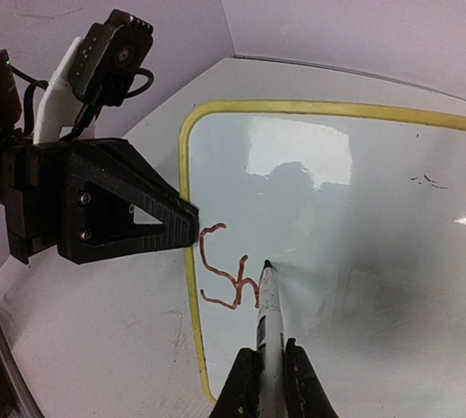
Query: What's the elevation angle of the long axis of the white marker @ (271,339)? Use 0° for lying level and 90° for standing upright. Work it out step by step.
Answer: Ends: lower (274,417); upper (267,260)
Axis, upper to lower (right, down, forward): [-0.09, 0.29, -0.95]
Up: [-0.27, -0.62, -0.73]
Result: 33°.
